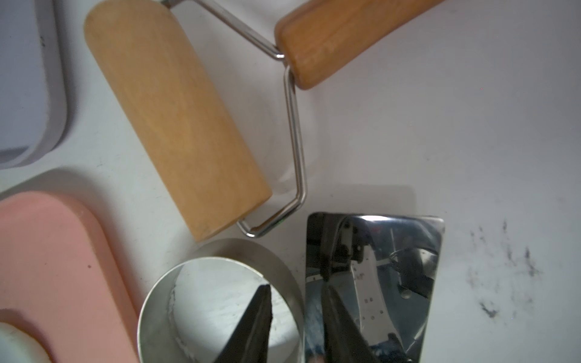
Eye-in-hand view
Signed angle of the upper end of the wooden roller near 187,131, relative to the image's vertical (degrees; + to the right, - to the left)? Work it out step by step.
Ends: upper 107,0; lower 240,218
Result: -31
